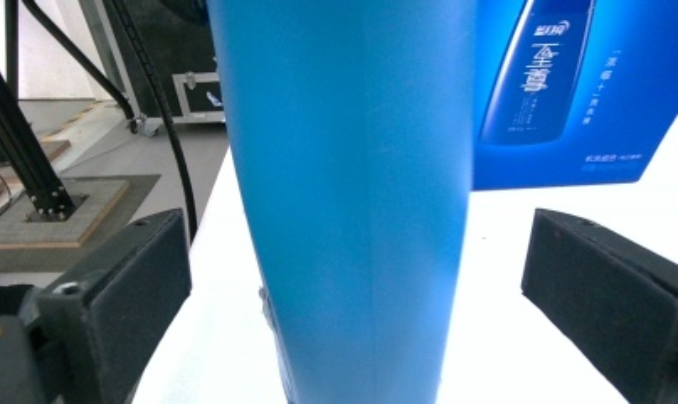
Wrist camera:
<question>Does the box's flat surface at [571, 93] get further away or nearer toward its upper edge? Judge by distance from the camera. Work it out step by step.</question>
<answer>Normal (right, down, forward): x=0.06, y=0.59, z=-0.80
Result: nearer</answer>
